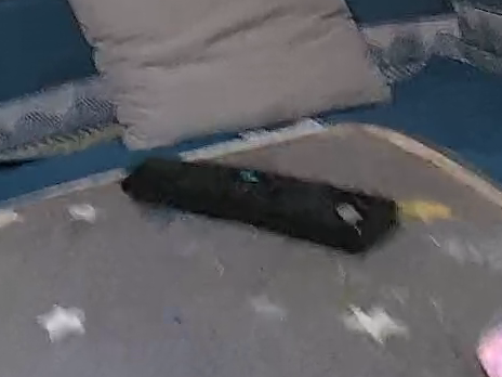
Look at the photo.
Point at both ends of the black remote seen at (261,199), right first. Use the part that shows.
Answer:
(395,234) and (123,173)
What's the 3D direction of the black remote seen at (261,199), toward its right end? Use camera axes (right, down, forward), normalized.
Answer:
(0.78, 0.13, -0.62)
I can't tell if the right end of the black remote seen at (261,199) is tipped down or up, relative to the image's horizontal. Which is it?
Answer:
Down
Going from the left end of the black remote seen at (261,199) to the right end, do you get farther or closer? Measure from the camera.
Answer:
Closer
